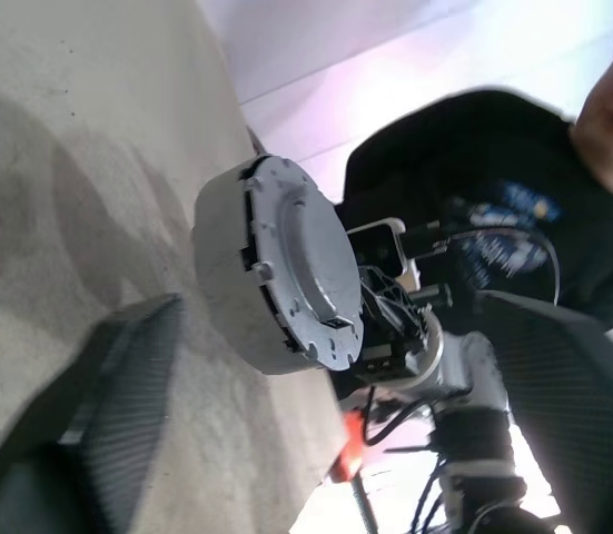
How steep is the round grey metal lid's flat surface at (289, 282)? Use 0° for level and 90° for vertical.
18 degrees.

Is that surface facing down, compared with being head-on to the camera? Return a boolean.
False

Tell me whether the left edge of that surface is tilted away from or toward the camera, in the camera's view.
Toward.

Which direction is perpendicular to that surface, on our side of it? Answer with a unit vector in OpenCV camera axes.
x=0.85, y=-0.34, z=-0.41

